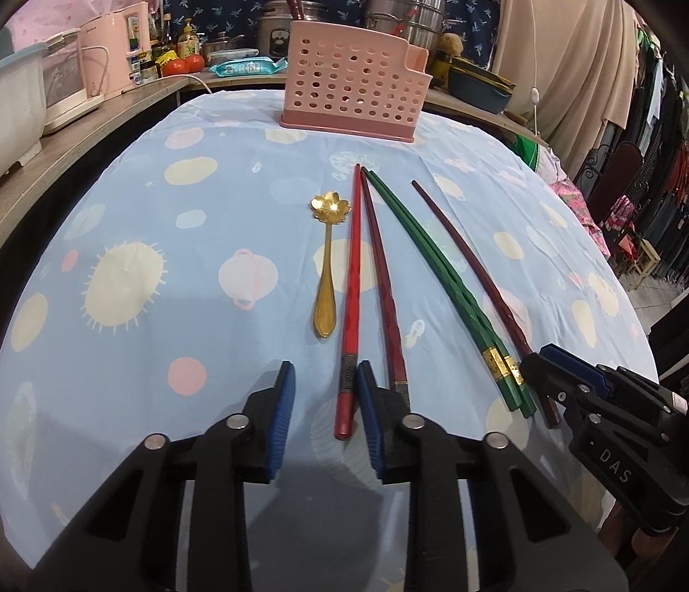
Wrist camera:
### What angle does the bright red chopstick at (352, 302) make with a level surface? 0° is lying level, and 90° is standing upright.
0 degrees

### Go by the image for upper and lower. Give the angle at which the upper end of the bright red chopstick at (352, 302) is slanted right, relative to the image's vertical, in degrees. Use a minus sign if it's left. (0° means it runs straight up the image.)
3

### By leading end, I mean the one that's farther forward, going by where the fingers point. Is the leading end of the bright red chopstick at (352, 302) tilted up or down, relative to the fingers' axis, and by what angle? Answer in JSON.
{"direction": "up", "degrees": 37}

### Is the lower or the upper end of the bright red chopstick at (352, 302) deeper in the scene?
upper

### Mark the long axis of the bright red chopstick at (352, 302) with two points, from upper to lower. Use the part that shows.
(357, 164) and (342, 440)

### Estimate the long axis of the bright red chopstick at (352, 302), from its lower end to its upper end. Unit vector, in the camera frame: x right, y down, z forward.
x=0.06, y=-0.79, z=0.61

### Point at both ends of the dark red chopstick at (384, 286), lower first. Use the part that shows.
(400, 407) and (360, 167)

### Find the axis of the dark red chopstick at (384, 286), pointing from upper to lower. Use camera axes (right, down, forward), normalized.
x=0.04, y=0.80, z=-0.60

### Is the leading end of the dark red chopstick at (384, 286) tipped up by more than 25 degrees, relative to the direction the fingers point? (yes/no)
yes

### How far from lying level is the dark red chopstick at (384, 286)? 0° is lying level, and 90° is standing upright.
1 degree

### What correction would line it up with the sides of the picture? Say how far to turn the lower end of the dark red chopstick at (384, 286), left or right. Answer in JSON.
{"turn": "left", "degrees": 9}

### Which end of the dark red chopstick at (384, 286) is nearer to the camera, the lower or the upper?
lower

